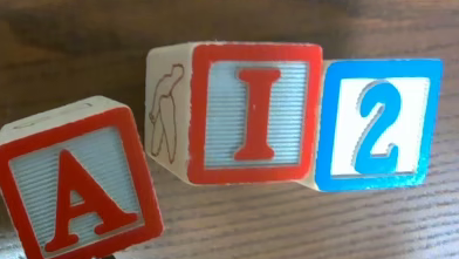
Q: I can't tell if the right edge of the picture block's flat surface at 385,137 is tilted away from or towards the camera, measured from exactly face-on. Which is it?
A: Away.
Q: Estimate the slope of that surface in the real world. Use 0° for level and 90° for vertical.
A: 1 degree.
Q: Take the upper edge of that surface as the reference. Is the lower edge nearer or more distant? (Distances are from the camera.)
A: More distant.
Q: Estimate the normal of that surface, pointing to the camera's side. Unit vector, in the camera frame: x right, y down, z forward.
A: (0.47, 0.15, -0.87)
